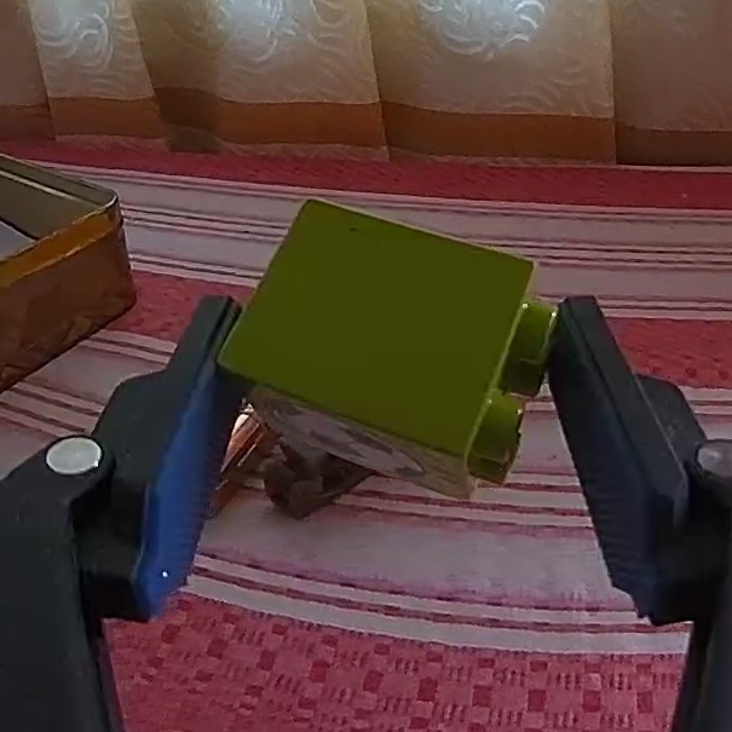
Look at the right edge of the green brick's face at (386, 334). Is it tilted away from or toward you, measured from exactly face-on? toward
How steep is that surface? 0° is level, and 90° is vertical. 34 deg
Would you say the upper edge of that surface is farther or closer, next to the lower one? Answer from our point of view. farther
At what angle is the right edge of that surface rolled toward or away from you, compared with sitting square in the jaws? 8 deg toward
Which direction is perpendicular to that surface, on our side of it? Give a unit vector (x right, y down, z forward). (-0.16, -0.32, -0.93)
